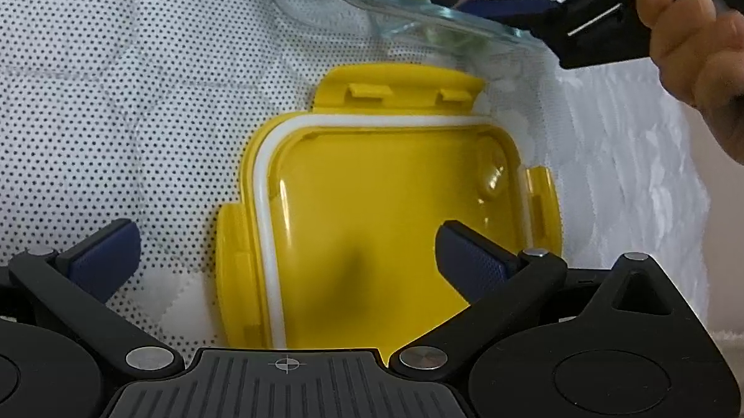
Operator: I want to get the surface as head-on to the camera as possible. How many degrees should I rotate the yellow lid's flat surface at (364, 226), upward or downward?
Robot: turn it 6° down
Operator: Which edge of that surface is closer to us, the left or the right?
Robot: left
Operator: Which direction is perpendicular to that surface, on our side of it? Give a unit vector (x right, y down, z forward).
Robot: [0.63, -0.12, -0.77]
